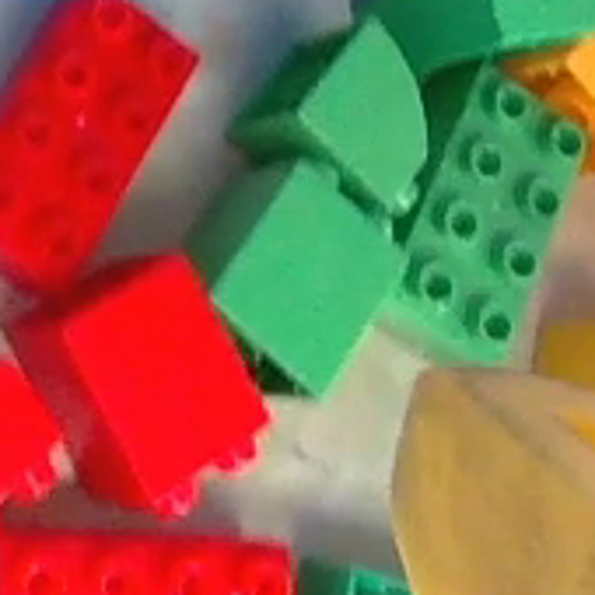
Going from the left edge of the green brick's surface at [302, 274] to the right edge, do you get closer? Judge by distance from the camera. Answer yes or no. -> No
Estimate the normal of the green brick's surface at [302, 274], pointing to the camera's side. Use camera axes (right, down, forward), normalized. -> [0.52, -0.06, -0.85]
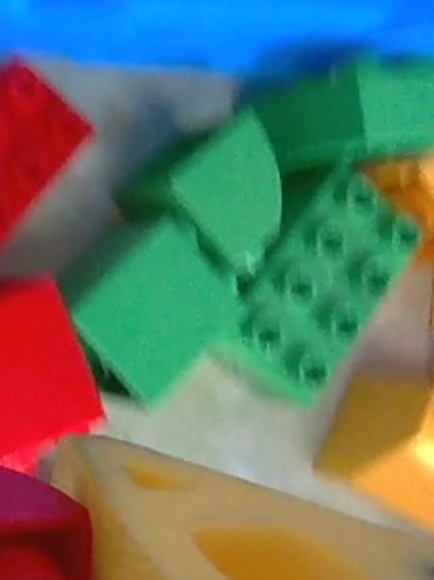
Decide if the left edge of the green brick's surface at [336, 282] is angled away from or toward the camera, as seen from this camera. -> Toward the camera
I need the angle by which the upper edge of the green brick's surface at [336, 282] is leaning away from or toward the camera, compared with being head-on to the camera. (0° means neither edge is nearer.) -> Away from the camera by 3°
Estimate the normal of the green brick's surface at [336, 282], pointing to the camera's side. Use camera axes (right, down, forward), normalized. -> [0.53, -0.03, -0.84]
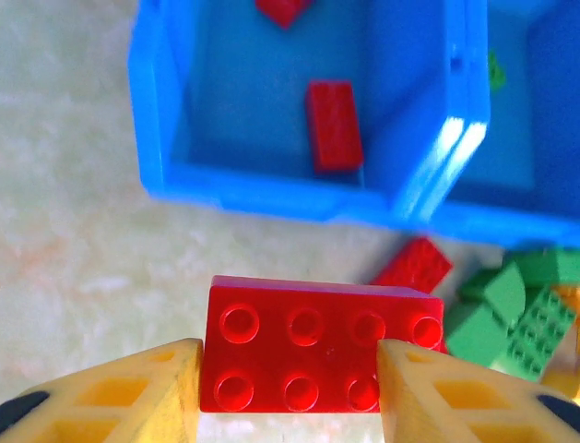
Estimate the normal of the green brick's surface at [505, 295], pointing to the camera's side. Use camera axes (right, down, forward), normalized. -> [0.18, -0.19, -0.96]
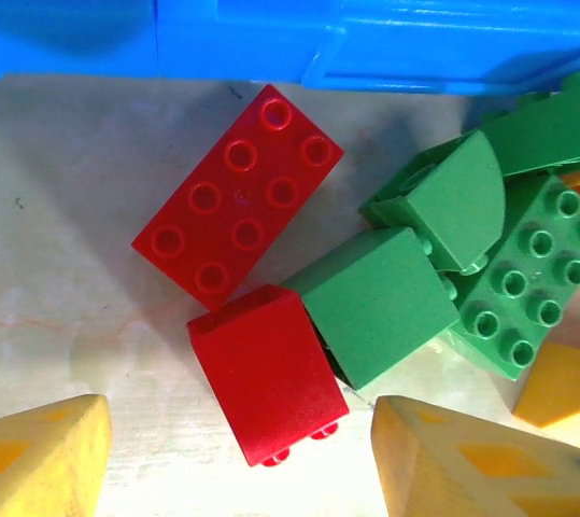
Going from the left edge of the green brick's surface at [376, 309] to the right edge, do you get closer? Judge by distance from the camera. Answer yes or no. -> No
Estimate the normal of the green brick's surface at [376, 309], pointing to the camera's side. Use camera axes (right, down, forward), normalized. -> [0.26, 0.00, -0.96]
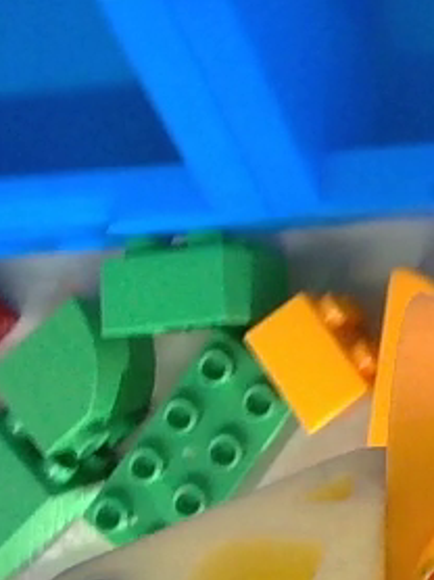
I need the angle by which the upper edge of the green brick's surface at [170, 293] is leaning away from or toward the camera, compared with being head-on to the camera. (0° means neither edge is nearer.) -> Away from the camera by 1°
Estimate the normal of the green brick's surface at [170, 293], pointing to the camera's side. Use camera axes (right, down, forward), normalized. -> [-0.40, -0.01, -0.92]
